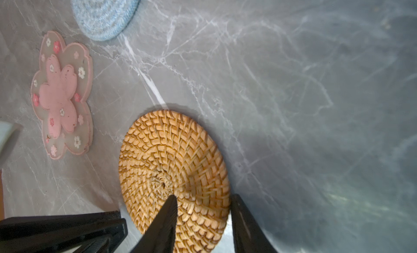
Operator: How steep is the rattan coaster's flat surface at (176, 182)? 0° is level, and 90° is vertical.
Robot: 1°
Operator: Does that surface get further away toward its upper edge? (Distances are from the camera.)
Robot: nope
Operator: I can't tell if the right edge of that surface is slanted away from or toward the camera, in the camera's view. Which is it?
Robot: toward
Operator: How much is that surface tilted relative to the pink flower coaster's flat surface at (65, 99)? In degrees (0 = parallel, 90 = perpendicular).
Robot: 1°
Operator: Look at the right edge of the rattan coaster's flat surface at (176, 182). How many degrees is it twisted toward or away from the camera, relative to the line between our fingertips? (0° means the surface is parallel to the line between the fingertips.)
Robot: toward by 25°
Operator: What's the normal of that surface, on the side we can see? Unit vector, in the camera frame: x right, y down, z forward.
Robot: (-0.40, 0.08, -0.92)
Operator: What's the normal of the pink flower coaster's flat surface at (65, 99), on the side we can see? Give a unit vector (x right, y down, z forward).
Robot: (-0.39, 0.09, -0.91)
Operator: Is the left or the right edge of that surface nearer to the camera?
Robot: right
